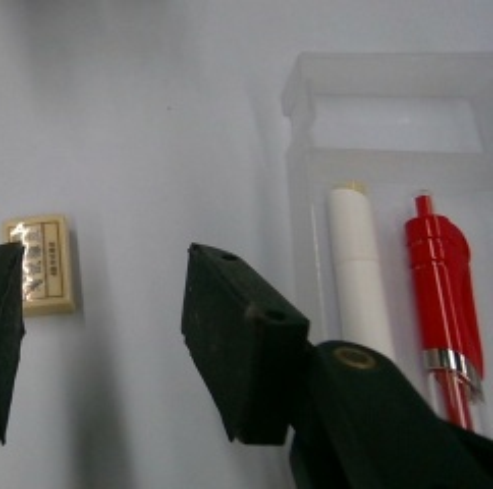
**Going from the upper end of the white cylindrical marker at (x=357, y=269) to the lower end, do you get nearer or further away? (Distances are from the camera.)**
Nearer

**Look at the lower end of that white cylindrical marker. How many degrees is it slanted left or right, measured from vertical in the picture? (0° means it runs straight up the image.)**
8 degrees right

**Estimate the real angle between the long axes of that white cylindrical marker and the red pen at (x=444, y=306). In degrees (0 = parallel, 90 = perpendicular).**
6 degrees

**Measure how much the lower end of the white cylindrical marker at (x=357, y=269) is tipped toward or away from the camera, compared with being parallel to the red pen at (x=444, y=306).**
6 degrees away from the camera

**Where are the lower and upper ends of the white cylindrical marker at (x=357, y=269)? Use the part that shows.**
(x=368, y=359) and (x=345, y=183)

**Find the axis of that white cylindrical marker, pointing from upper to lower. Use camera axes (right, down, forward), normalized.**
[0.04, 0.94, -0.33]

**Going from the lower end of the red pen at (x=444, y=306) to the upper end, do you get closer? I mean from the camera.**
No

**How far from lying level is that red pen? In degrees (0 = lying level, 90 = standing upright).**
0 degrees

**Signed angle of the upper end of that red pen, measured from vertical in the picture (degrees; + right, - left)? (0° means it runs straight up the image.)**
-8

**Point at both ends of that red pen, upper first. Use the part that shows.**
(x=429, y=193) and (x=462, y=428)

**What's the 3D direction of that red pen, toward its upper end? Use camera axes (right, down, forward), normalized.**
[0.03, -0.91, 0.41]

